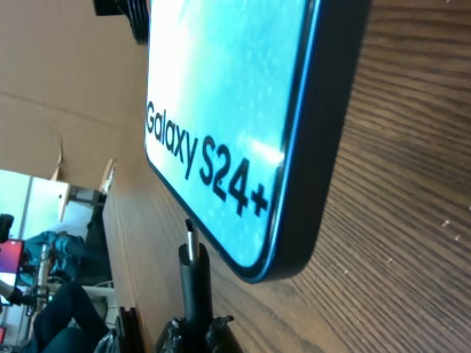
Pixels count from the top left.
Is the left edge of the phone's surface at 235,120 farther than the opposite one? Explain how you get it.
Normal (right, down, forward): (-0.89, -0.02, -0.46)
Result: Yes

